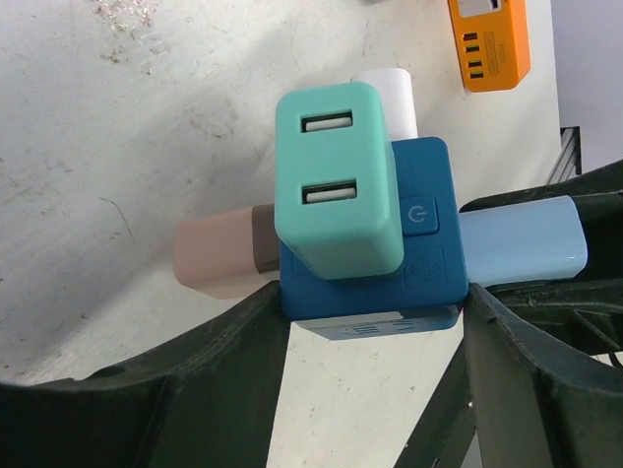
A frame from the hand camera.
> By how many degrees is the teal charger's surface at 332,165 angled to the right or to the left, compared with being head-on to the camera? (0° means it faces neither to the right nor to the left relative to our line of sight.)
7° to the left
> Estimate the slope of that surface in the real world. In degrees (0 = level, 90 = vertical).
58°
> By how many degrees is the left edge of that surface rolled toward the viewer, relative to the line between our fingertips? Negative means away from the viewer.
1
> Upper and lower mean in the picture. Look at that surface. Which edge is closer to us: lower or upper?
the lower edge
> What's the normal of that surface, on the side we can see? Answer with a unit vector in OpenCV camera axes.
(-0.17, -0.27, -0.95)
